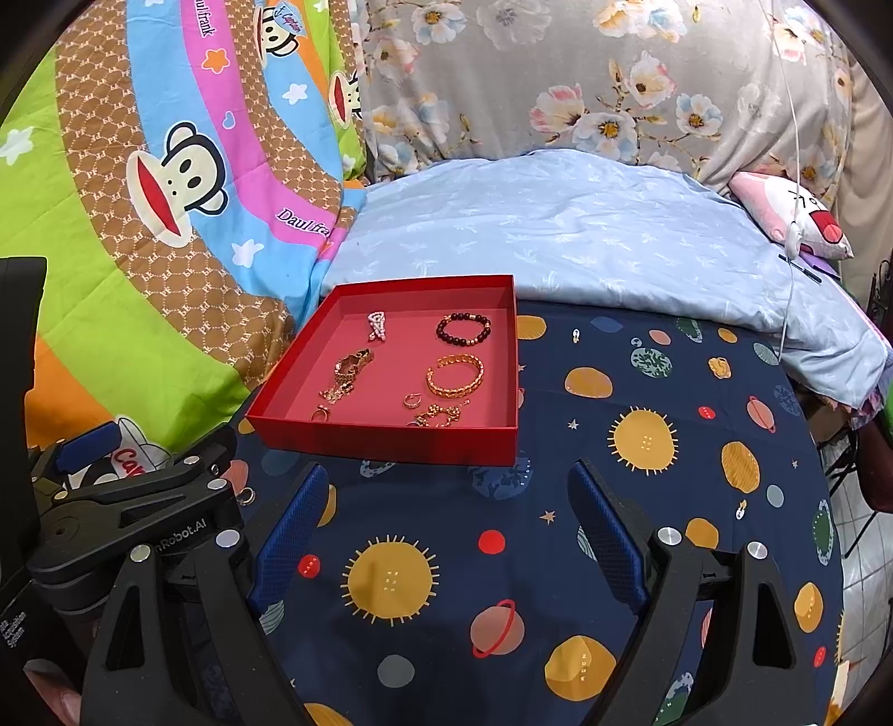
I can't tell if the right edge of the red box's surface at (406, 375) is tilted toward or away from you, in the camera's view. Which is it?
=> toward me
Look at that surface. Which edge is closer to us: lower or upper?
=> the lower edge
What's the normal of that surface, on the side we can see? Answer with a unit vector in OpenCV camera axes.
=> [-0.12, -0.74, -0.66]
